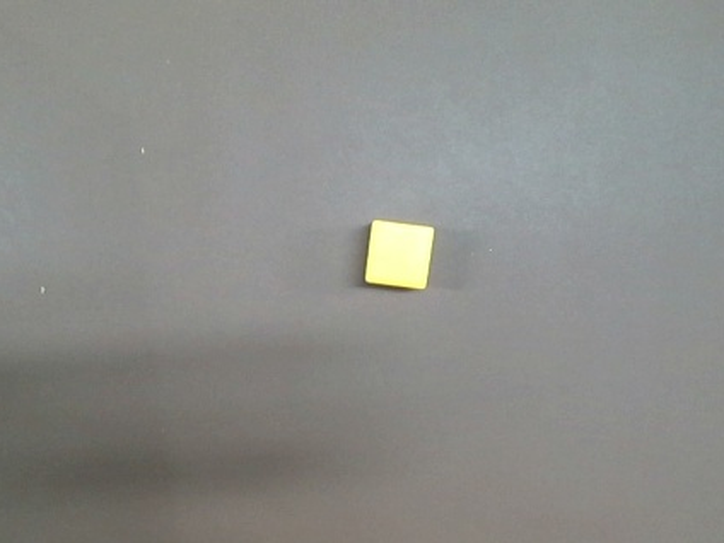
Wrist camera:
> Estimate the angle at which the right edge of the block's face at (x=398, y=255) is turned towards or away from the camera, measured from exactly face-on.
6° away
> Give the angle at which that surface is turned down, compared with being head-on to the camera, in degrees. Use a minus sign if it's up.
-2
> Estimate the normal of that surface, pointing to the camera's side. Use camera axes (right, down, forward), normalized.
[0.05, -0.01, -1.00]
